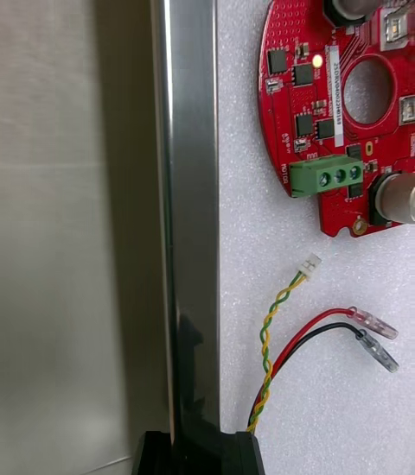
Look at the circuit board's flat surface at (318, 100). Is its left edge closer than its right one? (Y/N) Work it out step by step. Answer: Normal (right, down, forward): x=0.40, y=0.12, z=-0.91
Result: Y
